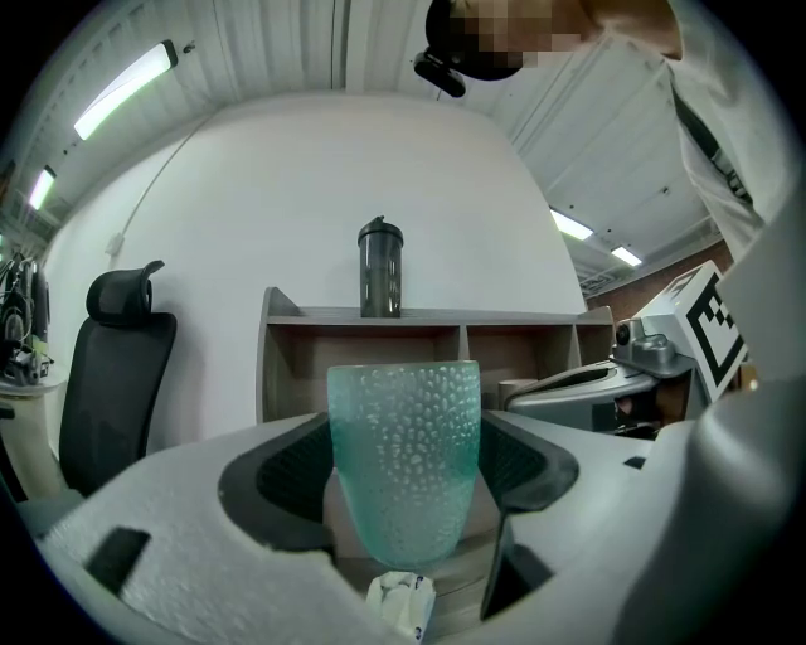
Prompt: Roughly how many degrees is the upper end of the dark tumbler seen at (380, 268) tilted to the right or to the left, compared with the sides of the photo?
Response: 2 degrees right

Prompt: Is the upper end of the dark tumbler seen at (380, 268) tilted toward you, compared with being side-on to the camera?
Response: nope

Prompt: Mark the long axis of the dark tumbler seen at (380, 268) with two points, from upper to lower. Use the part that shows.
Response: (382, 217) and (379, 316)

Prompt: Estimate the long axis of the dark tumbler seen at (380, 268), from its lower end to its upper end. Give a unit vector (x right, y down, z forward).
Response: [0.00, -0.99, 0.11]

